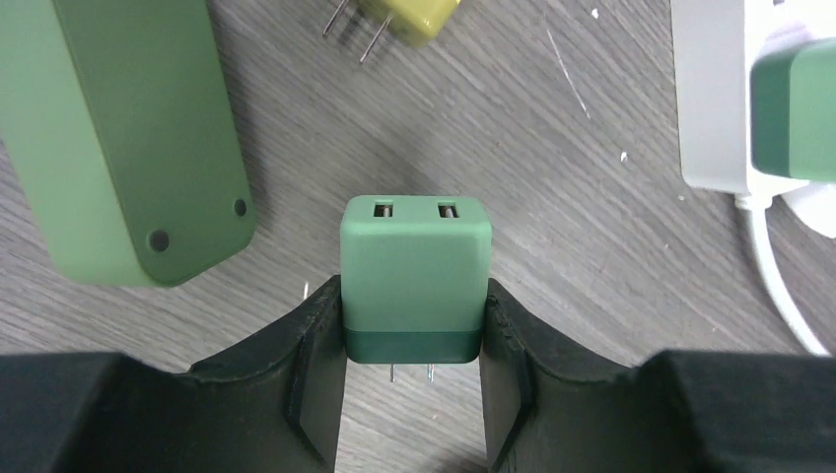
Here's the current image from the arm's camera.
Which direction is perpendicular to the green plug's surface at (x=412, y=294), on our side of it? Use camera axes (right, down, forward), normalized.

[0.02, 0.31, -0.95]

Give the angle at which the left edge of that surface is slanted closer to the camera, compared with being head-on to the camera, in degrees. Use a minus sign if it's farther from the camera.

0

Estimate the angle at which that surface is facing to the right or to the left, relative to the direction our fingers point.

right by 1°

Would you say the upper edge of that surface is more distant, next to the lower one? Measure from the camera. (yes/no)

no

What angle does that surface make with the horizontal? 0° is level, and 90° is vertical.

11°

